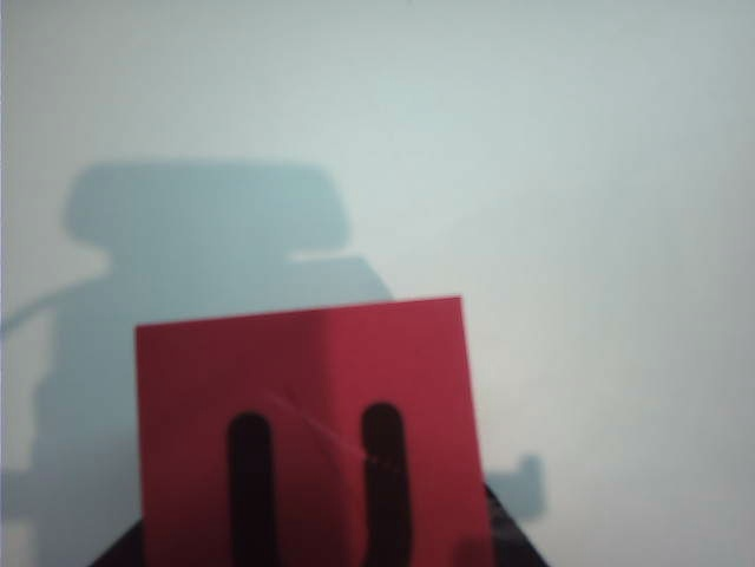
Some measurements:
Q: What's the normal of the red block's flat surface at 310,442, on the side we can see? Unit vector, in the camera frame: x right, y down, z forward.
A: (0.01, -0.13, -0.99)
